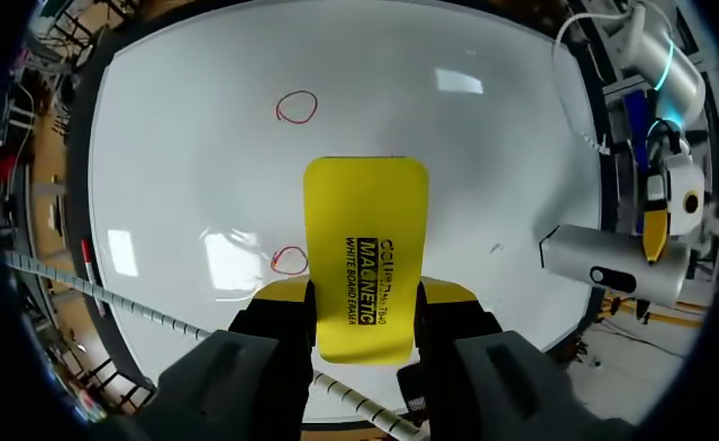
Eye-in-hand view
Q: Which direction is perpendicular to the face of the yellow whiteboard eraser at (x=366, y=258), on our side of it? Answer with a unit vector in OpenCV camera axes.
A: [-0.04, 0.20, -0.98]
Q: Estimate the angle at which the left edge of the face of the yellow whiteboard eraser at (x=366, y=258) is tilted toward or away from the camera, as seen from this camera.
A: 0 degrees
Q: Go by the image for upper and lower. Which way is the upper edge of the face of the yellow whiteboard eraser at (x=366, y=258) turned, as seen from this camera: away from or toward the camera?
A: toward
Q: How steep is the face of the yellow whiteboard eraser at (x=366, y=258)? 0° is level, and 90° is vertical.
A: 9 degrees
